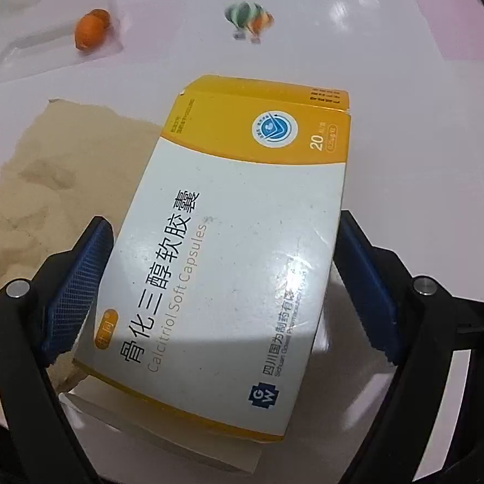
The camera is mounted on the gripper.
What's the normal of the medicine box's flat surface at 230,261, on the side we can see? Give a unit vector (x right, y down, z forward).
(-0.07, -0.28, -0.96)
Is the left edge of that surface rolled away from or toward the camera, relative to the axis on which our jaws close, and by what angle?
7 degrees away
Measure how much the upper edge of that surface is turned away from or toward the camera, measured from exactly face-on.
13 degrees away
